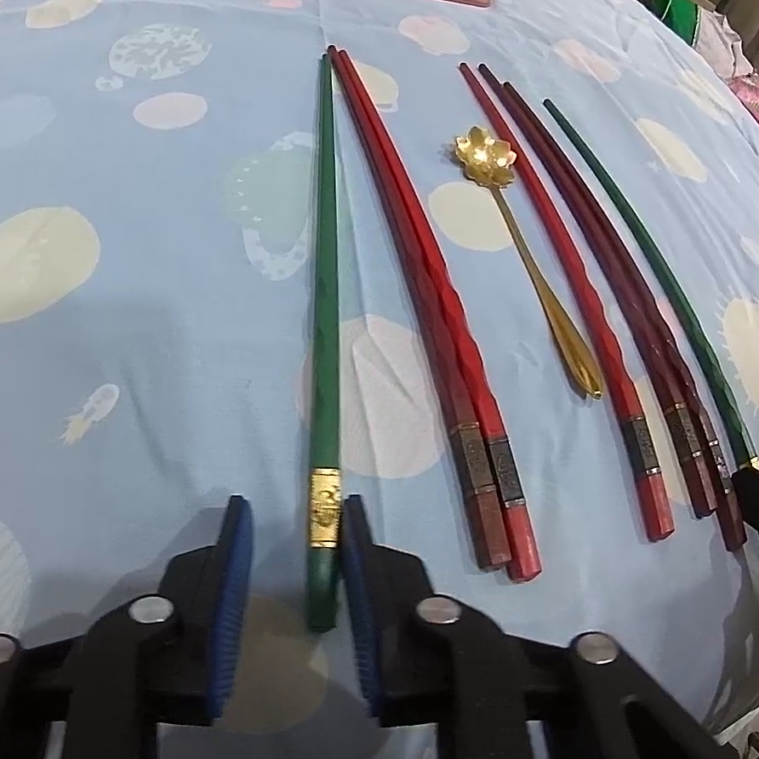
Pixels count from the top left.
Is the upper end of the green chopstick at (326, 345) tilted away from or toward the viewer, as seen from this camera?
away from the viewer

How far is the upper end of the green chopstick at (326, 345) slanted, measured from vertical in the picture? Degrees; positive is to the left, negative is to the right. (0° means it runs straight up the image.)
-1

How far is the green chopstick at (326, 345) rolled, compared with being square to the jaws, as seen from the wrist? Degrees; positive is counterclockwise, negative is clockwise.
-3

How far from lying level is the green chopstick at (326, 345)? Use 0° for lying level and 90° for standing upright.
1 degree

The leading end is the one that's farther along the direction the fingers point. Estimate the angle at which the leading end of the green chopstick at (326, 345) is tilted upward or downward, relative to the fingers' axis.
upward by 47 degrees

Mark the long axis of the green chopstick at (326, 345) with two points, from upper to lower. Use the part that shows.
(325, 57) and (320, 633)

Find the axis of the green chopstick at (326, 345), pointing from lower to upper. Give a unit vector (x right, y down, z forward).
(-0.04, -0.89, 0.45)

